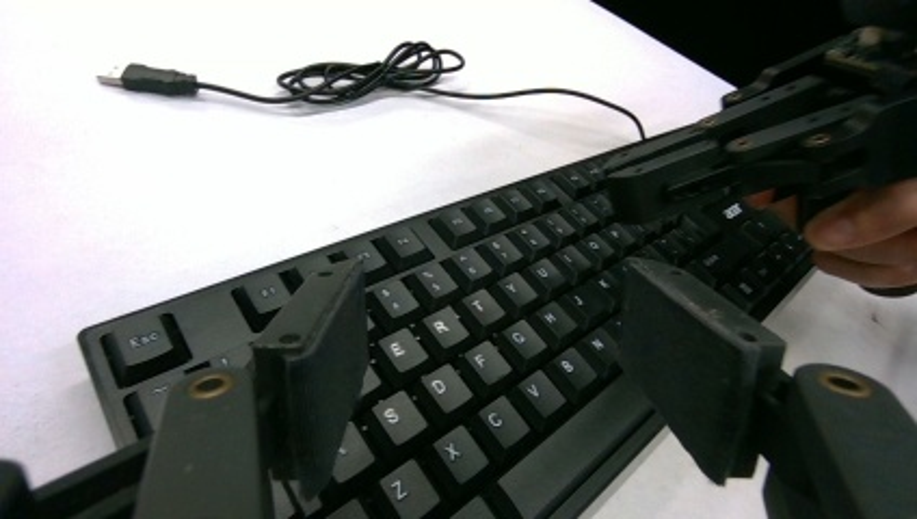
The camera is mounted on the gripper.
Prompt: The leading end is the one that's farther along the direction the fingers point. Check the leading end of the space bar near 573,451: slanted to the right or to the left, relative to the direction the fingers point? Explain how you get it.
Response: Ends: right 641,394; left 503,510
Axis, left to right (right, down, forward): x=0.77, y=-0.30, z=0.56
Fingers: x=0.00, y=-0.30, z=0.95
Result: Right

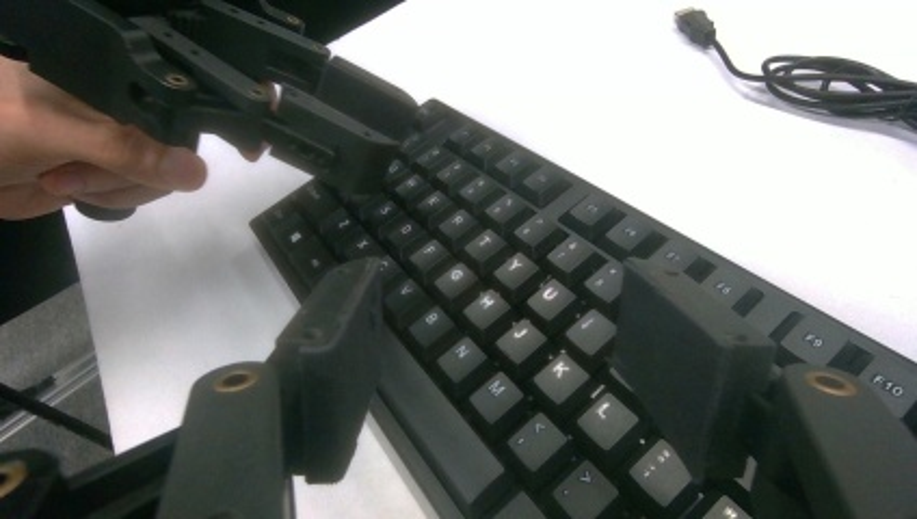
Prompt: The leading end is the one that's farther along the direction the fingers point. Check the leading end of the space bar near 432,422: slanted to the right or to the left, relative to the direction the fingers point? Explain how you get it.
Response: Ends: upper 378,346; lower 491,504
Axis, lower to upper (right, down, forward): x=-0.56, y=-0.53, z=0.64
Fingers: x=-0.01, y=-0.31, z=0.95
Result: Left

